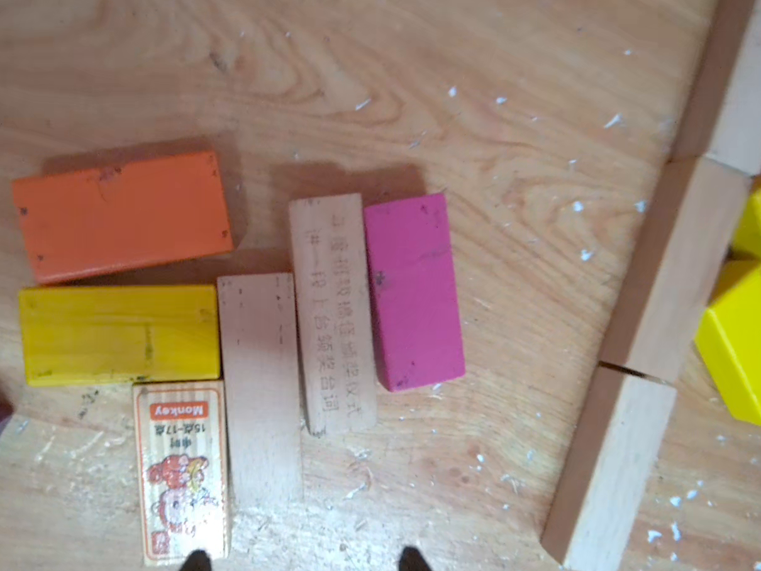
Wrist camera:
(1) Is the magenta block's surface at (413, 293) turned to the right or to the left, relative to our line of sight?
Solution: right
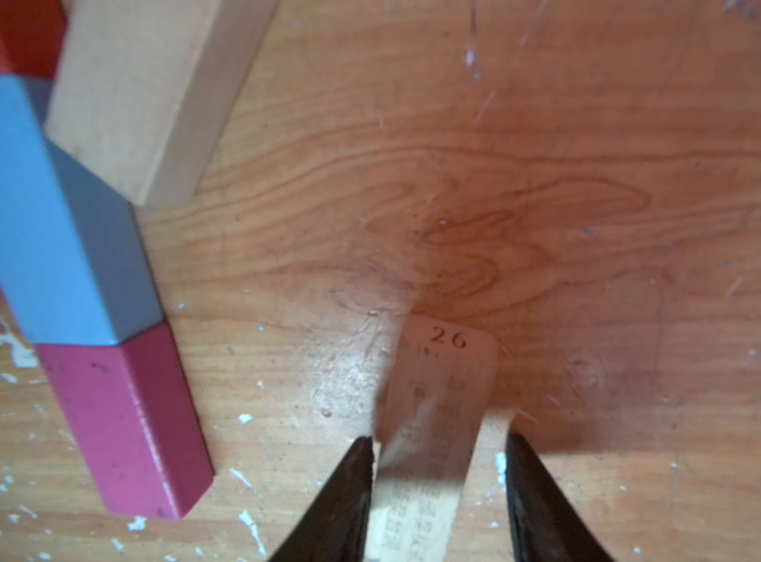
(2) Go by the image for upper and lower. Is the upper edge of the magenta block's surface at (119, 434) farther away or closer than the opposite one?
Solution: closer
